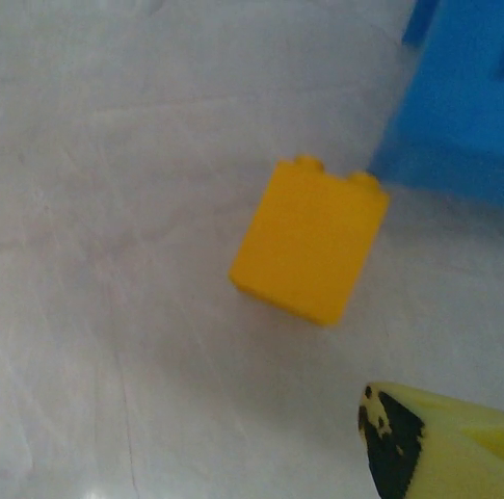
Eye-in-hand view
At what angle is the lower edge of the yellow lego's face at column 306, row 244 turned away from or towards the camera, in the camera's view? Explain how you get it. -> Normal (right, down, forward): (-0.07, -0.18, -0.98)
Result: Towards by 11°.
